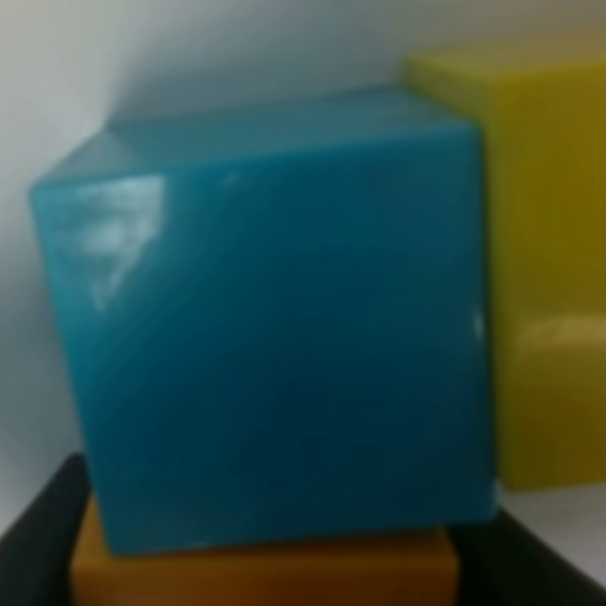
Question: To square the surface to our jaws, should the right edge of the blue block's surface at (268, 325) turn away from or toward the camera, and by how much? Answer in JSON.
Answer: {"turn": "away", "degrees": 1}

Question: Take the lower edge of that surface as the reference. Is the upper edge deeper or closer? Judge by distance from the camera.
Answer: closer

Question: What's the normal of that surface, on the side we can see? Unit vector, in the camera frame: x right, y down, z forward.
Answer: [0.09, 0.36, -0.93]

